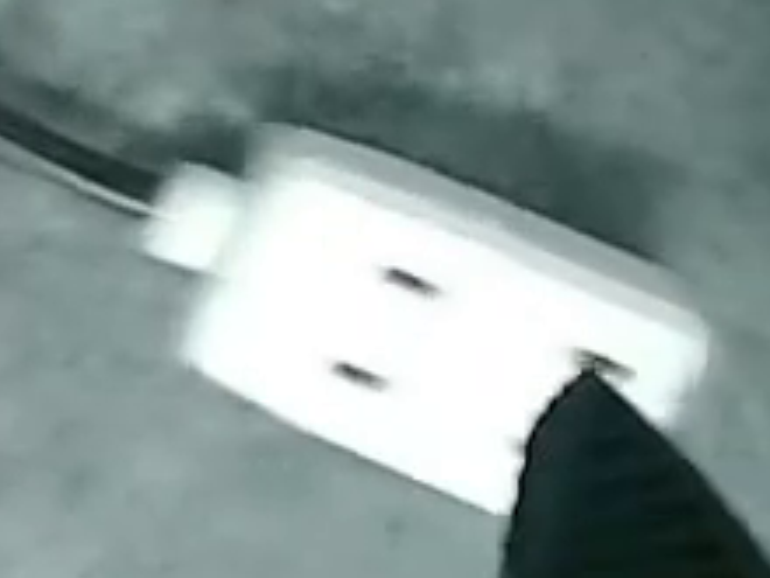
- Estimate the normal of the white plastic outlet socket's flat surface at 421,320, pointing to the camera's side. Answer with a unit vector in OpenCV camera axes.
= (0.11, 0.32, -0.94)
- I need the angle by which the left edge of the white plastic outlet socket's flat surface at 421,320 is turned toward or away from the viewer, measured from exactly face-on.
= 8° toward
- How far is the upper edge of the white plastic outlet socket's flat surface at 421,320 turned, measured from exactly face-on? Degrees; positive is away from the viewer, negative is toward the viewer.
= -20
